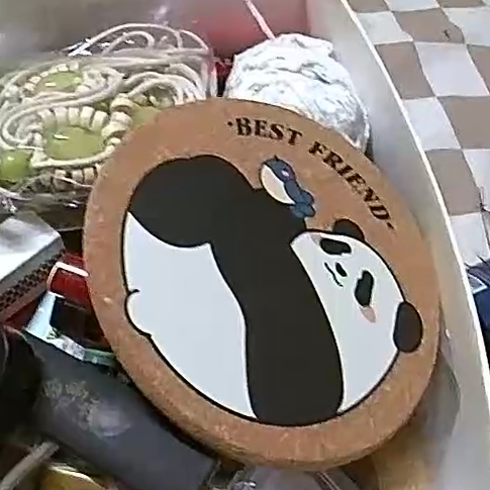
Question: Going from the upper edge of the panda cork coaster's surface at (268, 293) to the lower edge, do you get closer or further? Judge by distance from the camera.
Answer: Closer.

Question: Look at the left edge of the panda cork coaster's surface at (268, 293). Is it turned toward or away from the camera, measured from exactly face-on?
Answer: Toward.

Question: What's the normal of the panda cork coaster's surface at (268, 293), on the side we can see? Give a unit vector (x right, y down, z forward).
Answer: [0.33, -0.43, -0.84]

